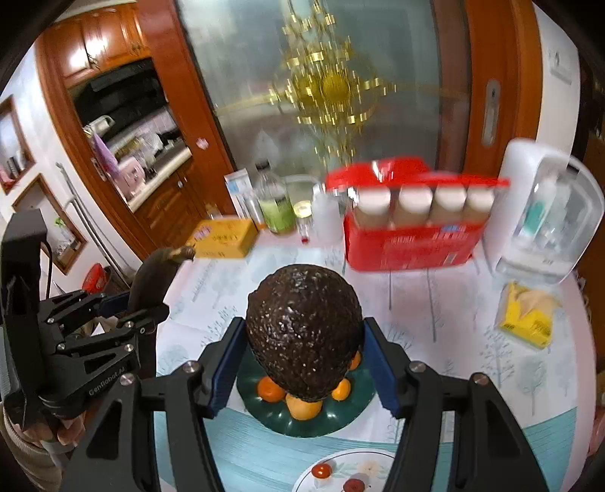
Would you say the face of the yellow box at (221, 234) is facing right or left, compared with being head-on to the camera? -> Left
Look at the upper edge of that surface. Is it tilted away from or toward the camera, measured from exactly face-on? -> Away from the camera
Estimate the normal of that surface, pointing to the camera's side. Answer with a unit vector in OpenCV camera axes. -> [-0.19, -0.67, -0.71]
